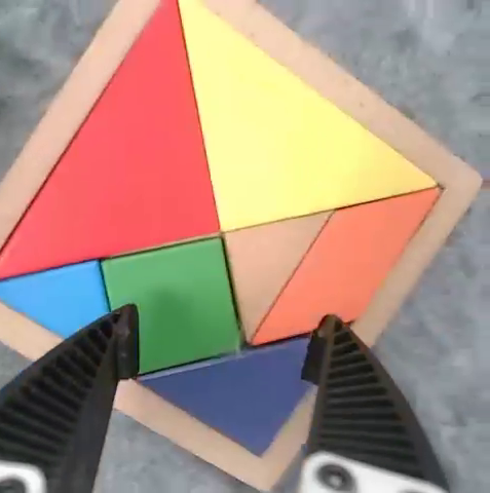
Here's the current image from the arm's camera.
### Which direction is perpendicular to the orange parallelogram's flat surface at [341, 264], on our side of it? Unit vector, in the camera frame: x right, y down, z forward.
(0.24, 0.10, -0.97)

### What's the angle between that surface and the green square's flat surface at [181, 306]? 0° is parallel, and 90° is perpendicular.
1 degree

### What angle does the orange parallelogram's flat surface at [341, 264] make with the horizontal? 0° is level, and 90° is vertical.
1 degree

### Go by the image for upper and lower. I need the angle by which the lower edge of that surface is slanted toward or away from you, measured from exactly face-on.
9 degrees away

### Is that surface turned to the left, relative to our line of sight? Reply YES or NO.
NO

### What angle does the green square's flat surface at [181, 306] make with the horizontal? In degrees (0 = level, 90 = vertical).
2 degrees

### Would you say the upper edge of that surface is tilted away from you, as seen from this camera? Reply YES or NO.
NO

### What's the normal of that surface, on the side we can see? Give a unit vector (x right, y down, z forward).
(0.22, 0.09, -0.97)

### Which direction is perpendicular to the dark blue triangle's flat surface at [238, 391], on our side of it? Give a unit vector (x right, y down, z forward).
(0.22, 0.12, -0.97)

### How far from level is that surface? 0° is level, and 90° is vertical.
2 degrees

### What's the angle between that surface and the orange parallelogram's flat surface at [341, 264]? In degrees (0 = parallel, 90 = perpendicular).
1 degree

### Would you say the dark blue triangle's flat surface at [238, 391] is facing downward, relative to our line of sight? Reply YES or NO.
YES

